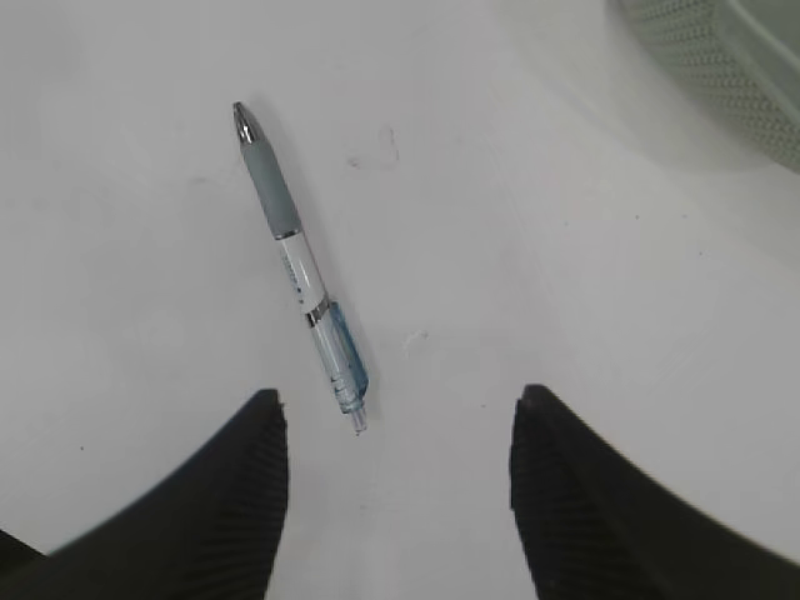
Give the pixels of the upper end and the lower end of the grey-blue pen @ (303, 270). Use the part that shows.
(235, 103) and (367, 429)
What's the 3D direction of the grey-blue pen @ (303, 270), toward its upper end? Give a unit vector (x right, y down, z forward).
[-0.34, -0.91, -0.25]
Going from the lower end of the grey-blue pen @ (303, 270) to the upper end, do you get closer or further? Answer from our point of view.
closer
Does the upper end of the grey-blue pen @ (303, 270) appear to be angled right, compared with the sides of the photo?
no
